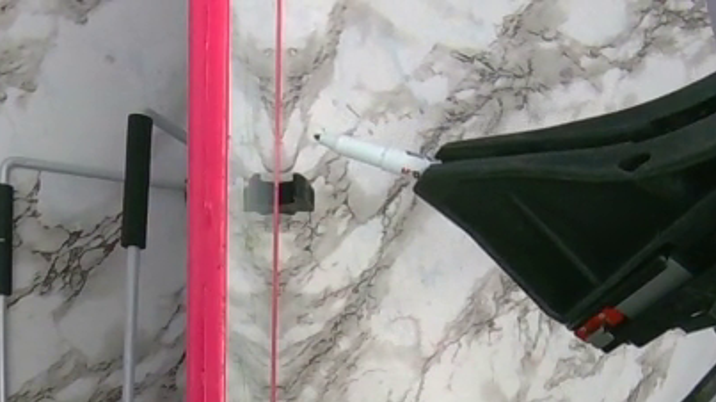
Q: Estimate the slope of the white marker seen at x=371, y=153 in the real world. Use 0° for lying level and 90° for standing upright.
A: 49 degrees.
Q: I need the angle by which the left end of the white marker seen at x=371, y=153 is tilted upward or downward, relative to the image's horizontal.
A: 16 degrees up.
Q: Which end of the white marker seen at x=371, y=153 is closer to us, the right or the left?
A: Right.
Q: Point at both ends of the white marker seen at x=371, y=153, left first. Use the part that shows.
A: x=313, y=137 and x=430, y=170
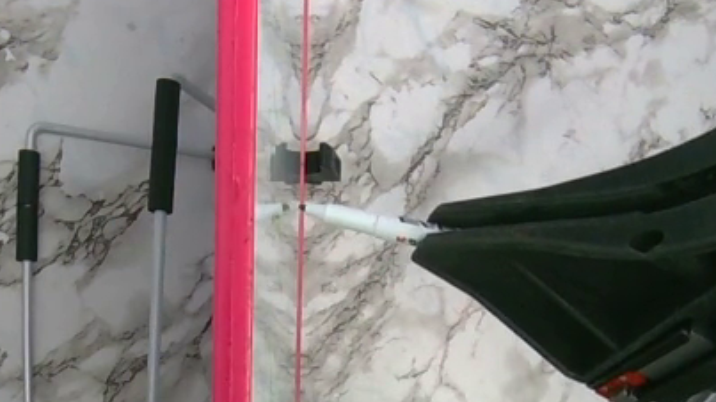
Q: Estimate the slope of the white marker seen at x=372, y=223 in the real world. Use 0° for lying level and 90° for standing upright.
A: 45 degrees.
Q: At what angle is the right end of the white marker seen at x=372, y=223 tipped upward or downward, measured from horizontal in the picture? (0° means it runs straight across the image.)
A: 12 degrees down.
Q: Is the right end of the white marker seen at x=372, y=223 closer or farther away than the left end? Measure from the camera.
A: Closer.
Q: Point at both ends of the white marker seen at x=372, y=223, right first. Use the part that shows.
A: x=442, y=238 and x=303, y=208
